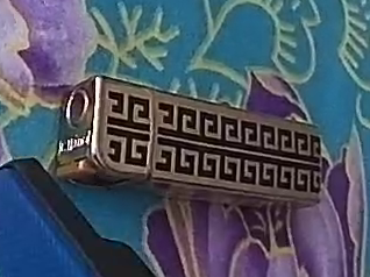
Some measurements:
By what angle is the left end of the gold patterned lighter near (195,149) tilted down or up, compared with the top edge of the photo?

10° up.

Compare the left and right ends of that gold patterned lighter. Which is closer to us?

The left end.

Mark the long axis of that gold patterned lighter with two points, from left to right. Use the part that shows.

(60,123) and (327,172)

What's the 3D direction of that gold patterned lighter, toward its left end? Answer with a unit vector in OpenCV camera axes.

(-0.76, -0.16, -0.63)

